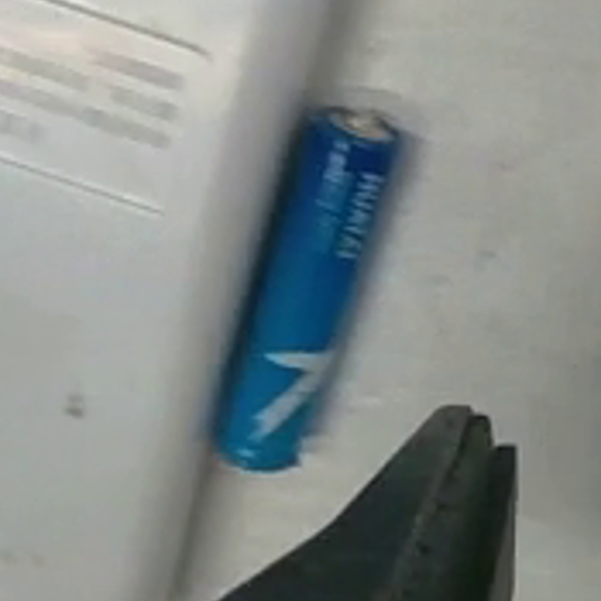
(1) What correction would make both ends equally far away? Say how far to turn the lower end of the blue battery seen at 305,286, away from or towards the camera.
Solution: turn it 19 degrees towards the camera
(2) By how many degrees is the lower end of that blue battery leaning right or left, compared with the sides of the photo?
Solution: 18 degrees left
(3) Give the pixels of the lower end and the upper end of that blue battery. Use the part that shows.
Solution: 244,470 and 365,105
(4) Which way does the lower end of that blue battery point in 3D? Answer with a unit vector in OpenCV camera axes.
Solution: (-0.29, 0.90, 0.33)
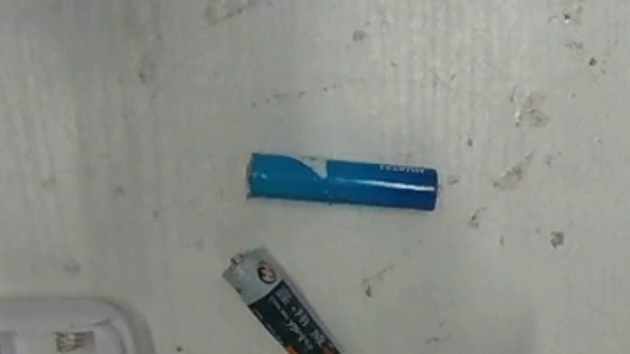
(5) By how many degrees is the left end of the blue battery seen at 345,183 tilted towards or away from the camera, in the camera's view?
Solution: 2 degrees towards
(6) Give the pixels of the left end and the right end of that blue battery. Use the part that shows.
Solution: 248,175 and 436,190
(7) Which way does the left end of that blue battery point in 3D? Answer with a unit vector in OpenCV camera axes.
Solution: (-1.00, -0.06, 0.01)
